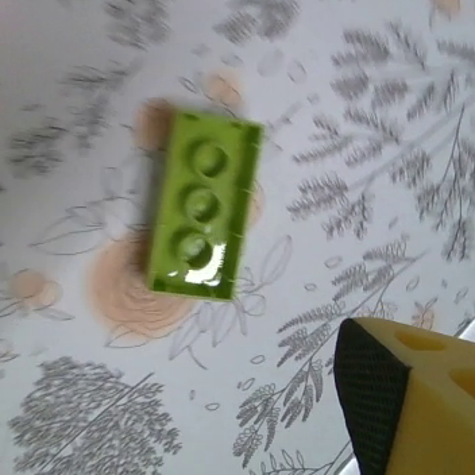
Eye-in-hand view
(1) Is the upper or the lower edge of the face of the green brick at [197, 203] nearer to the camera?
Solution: The upper edge
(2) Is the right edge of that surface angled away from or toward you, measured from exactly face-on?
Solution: Away from me
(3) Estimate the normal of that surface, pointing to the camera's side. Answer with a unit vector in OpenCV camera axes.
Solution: x=0.28, y=0.22, z=-0.94
